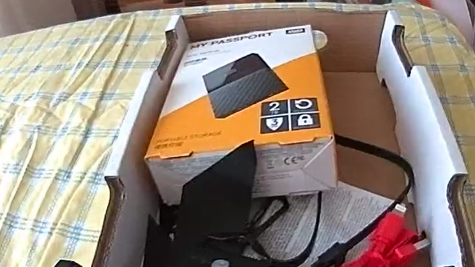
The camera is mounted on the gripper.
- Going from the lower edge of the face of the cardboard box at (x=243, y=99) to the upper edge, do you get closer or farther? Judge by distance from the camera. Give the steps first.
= Normal (right, down, forward): x=-0.20, y=-0.78, z=-0.60
Result: Farther
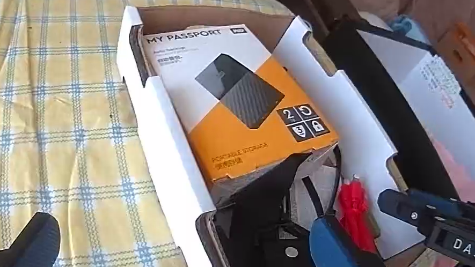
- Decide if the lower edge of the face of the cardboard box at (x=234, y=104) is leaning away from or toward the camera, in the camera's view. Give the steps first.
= Normal (right, down, forward): x=0.24, y=-0.63, z=-0.74
Result: Toward the camera
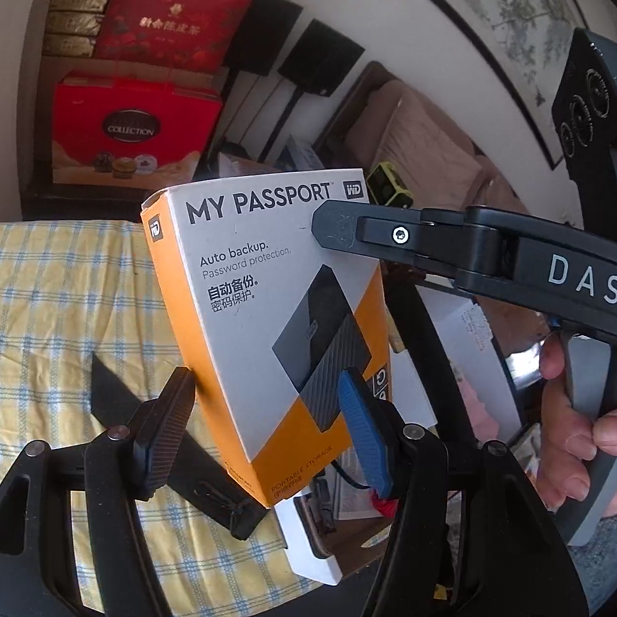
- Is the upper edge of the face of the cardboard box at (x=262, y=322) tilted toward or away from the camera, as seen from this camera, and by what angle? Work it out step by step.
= Normal (right, down, forward): x=0.66, y=0.07, z=-0.75
Result: 8 deg toward the camera
